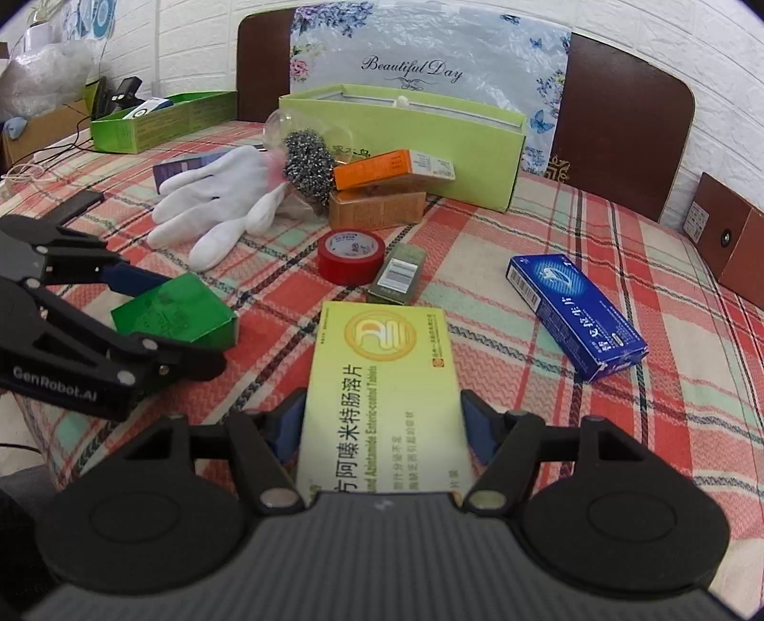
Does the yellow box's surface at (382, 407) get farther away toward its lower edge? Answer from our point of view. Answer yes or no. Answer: no
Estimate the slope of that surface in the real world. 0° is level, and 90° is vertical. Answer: 1 degree
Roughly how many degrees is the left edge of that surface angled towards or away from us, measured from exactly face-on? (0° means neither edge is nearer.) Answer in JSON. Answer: {"direction": "towards", "degrees": 5}
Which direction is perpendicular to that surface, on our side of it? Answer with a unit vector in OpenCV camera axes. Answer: (0.07, -0.74, -0.67)
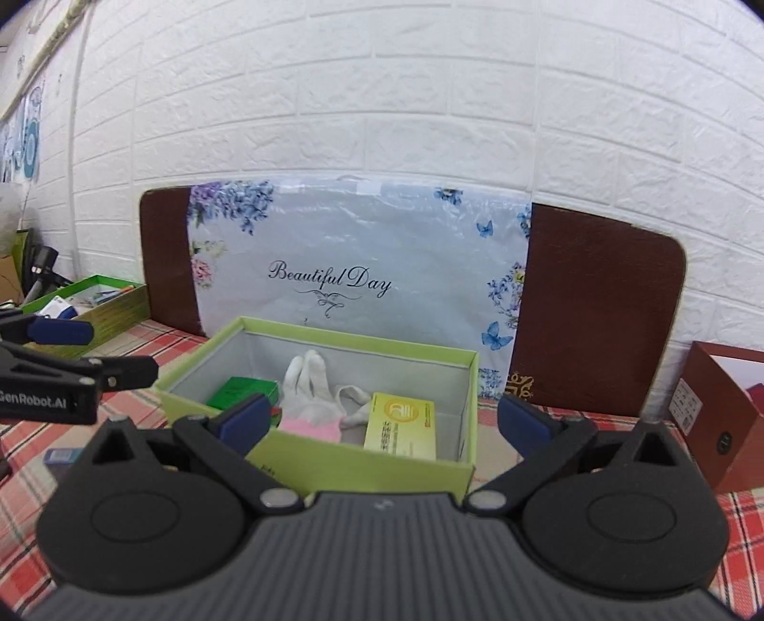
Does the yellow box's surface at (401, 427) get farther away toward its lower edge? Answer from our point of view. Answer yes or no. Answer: no
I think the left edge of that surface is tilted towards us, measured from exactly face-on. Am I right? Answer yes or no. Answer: yes
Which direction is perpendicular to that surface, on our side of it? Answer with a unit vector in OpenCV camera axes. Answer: (0.13, -0.90, -0.41)
